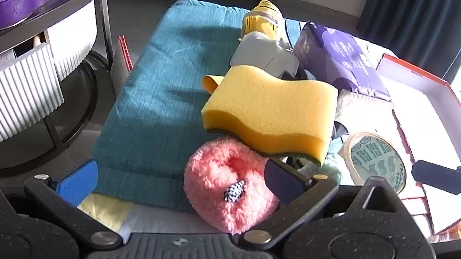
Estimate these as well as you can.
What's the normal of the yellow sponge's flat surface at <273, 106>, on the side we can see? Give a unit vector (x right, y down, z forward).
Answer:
x=-0.08, y=-0.57, z=-0.82
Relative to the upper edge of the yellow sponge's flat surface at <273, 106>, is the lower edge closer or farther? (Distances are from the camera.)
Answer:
Closer
